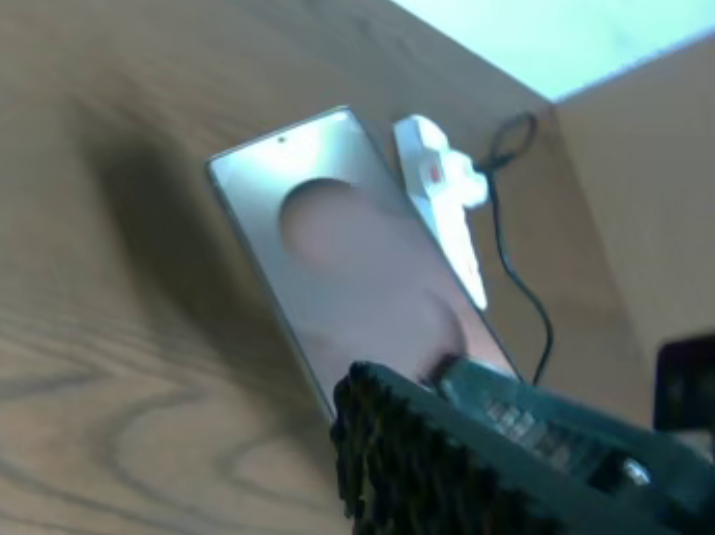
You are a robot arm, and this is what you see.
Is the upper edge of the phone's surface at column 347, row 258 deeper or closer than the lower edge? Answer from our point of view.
deeper

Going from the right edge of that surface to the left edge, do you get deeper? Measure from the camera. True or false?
false

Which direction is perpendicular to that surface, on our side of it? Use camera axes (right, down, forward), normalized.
x=0.26, y=-0.24, z=-0.93

